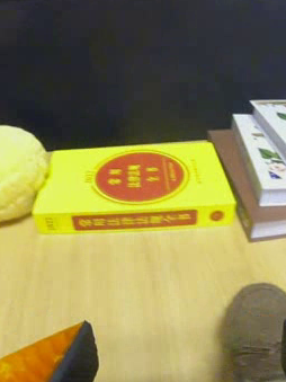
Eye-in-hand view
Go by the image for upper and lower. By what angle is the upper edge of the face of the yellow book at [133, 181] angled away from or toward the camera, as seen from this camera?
53 degrees away

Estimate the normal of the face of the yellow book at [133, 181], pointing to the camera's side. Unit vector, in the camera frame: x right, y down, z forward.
(-0.05, -0.78, -0.62)

